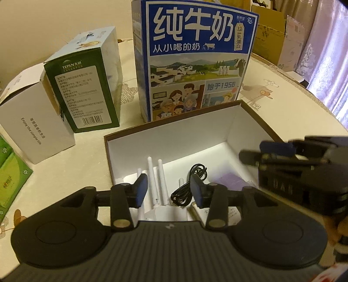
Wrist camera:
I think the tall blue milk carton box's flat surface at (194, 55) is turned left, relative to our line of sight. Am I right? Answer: Nope
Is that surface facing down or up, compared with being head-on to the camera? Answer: Down
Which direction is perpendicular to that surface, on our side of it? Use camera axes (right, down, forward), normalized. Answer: [0.36, 0.72, -0.60]
